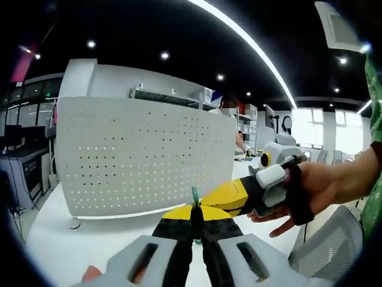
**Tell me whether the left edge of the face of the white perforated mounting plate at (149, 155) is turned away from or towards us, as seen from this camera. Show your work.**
Normal (right, down, forward): (0.56, 0.09, -0.82)
Result: towards us

